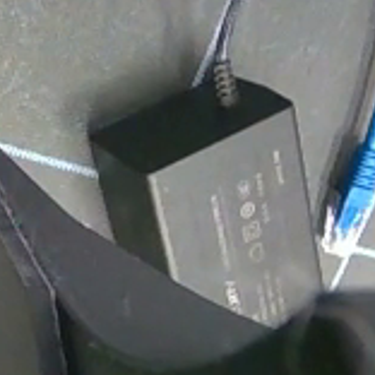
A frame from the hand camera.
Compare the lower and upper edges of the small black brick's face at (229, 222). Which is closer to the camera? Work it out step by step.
Normal (right, down, forward): [0.57, 0.36, -0.74]
Result: the upper edge

